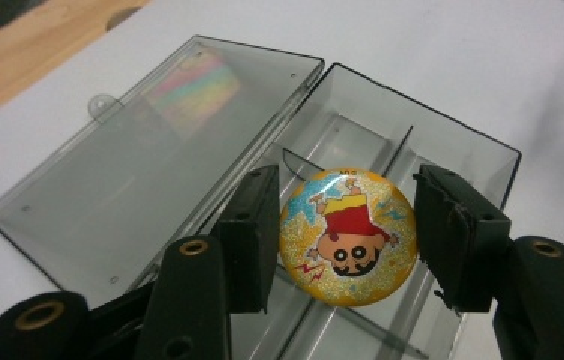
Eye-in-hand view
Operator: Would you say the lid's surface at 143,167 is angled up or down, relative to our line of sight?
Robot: Up.
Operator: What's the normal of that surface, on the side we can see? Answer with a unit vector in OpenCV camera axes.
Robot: (-0.02, -0.45, -0.89)
